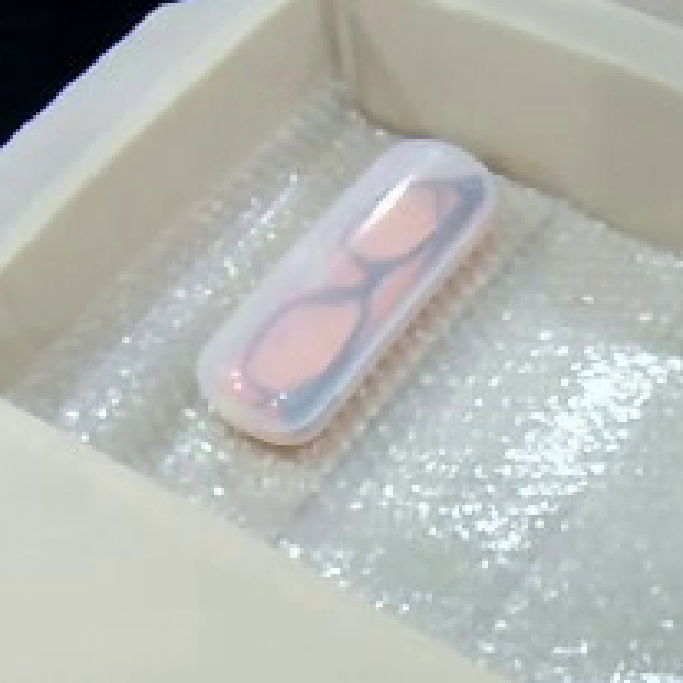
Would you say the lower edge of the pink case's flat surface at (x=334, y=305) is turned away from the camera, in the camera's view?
No.
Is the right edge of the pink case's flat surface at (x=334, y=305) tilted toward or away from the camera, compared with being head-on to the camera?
Toward.
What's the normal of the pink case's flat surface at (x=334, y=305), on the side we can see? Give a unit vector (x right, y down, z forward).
x=-0.16, y=-0.57, z=-0.80
